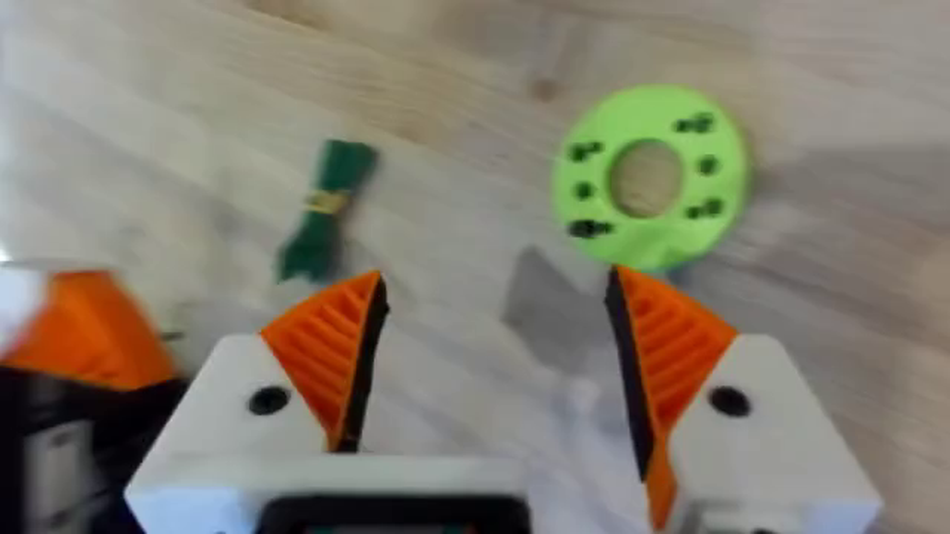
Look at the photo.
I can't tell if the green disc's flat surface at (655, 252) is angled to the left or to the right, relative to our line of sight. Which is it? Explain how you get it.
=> Normal (right, down, forward): [-0.46, 0.10, -0.88]
Result: left
